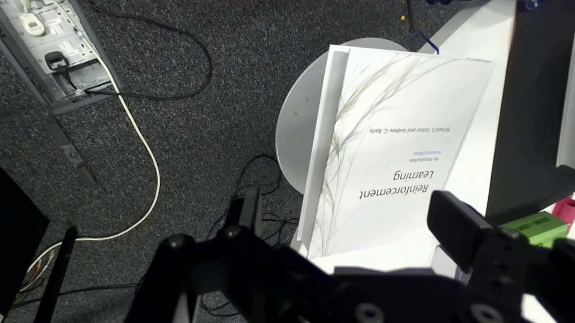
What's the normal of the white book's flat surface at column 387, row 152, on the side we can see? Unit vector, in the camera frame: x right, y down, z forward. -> [0.36, 0.45, -0.82]
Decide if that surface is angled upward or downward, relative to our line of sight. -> down
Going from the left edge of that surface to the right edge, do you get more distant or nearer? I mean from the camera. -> more distant
